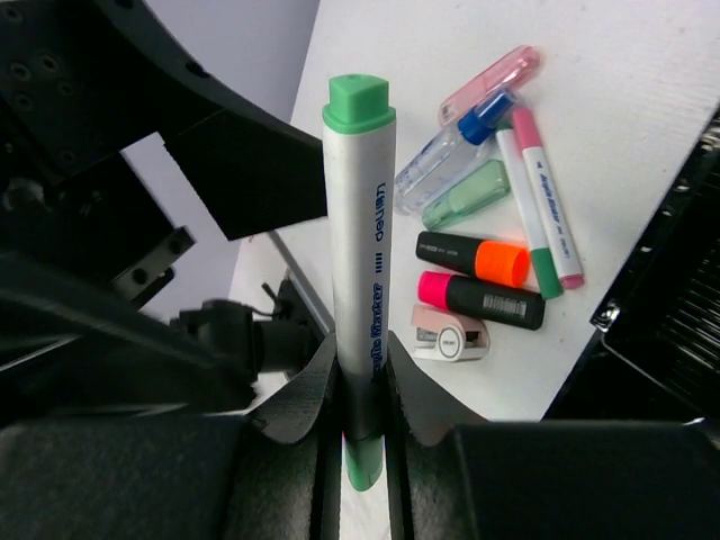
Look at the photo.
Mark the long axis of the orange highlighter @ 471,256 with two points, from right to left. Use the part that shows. 528,271 and 417,243
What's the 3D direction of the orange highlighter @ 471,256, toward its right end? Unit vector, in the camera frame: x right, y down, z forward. x=0.50, y=0.20, z=-0.84
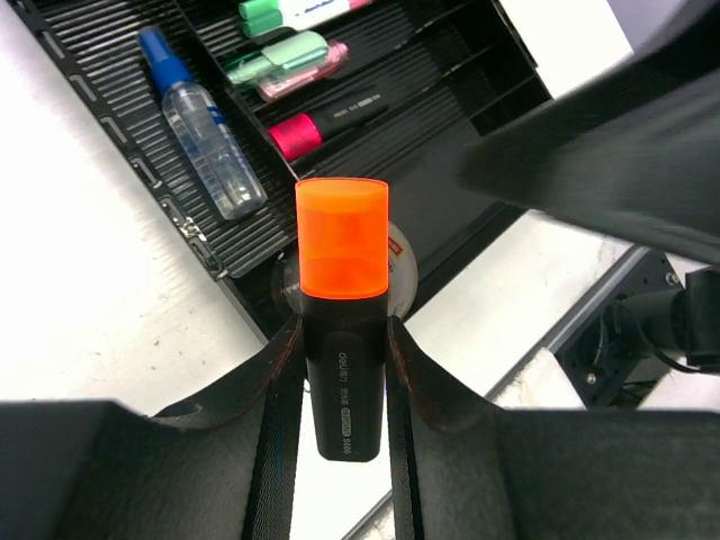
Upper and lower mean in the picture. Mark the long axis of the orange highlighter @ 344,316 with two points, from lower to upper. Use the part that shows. 350,461 and 339,177
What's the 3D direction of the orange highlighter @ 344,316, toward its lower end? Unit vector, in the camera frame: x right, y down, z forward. x=0.02, y=0.93, z=0.38
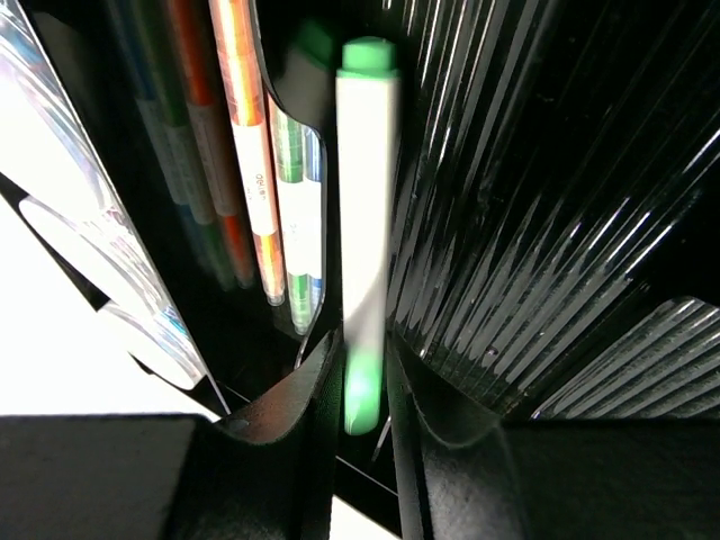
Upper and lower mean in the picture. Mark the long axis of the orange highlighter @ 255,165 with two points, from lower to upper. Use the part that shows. 275,305 and 231,0
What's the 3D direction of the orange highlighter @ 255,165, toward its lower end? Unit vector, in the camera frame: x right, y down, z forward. x=-0.07, y=0.59, z=0.80
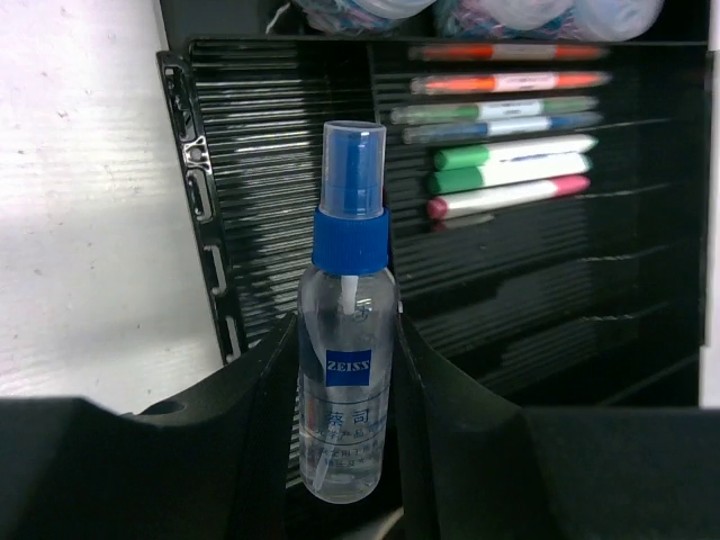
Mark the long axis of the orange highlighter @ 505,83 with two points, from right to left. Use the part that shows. 609,78 and 411,87
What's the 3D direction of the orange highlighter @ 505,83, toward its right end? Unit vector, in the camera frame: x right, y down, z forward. x=0.90, y=-0.21, z=0.39
